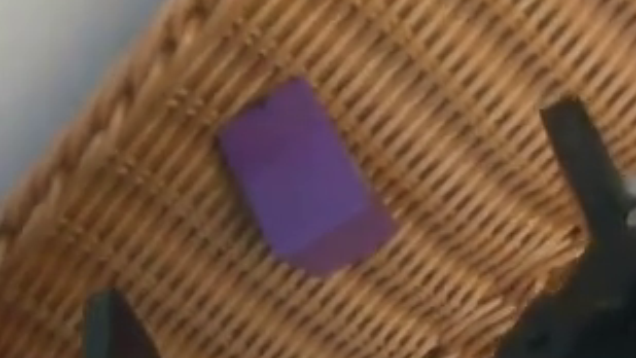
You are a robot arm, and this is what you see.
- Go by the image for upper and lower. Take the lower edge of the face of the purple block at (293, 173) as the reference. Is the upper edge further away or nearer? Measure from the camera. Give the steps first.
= Normal (right, down, forward): x=-0.20, y=-0.16, z=-0.97
Result: Further away.
